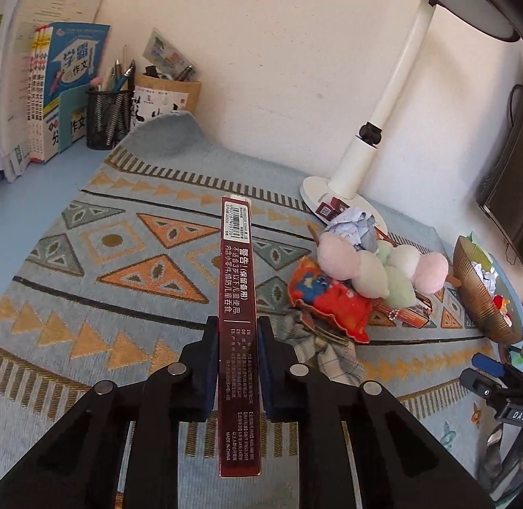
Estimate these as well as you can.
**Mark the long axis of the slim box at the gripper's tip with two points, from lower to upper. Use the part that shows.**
(239, 477) and (236, 194)

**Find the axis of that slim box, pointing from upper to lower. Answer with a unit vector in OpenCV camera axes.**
x=0.07, y=0.82, z=-0.57

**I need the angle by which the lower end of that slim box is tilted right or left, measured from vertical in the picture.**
Right by 1°.

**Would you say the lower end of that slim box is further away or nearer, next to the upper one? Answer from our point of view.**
Nearer.

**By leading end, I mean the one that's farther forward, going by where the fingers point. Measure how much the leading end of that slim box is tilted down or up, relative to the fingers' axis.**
Up by 41°.

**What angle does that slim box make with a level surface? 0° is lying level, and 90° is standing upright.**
10°.

